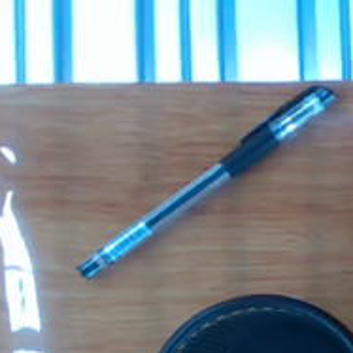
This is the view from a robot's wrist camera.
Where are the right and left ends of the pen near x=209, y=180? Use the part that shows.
x=330, y=89 and x=83, y=275
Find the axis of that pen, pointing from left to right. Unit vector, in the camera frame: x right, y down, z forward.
[0.79, -0.62, -0.04]
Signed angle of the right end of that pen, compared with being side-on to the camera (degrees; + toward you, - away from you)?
1
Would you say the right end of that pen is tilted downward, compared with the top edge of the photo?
No.
